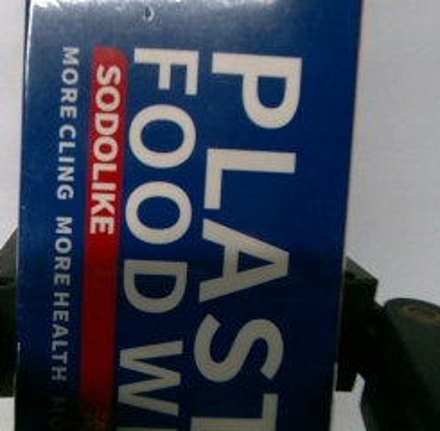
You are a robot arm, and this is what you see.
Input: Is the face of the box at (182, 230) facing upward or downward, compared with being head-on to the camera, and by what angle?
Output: Down by 7°.
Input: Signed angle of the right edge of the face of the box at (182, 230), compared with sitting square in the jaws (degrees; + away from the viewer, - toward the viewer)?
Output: -1
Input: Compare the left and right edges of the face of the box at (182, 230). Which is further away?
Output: Right.
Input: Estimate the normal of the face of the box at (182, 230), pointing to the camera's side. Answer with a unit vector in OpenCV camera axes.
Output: (0.23, 0.07, -0.97)
